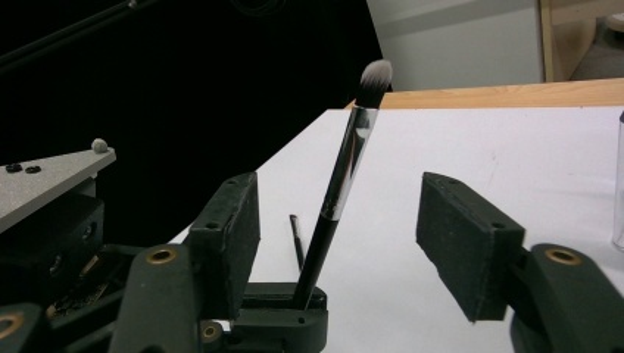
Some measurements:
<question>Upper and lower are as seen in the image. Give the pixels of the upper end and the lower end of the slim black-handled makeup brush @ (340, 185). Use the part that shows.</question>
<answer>(382, 59) and (297, 310)</answer>
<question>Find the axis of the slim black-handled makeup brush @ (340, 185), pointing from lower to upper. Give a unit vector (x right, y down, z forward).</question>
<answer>x=0.24, y=-0.85, z=-0.47</answer>
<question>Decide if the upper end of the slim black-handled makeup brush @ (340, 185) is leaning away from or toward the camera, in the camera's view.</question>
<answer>Toward.</answer>
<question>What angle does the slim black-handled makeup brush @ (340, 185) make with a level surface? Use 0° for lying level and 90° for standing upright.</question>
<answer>51°.</answer>
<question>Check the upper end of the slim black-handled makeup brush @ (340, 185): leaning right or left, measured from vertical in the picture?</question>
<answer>Right.</answer>
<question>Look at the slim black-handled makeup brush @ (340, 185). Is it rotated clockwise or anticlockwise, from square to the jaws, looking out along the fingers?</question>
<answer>Clockwise.</answer>
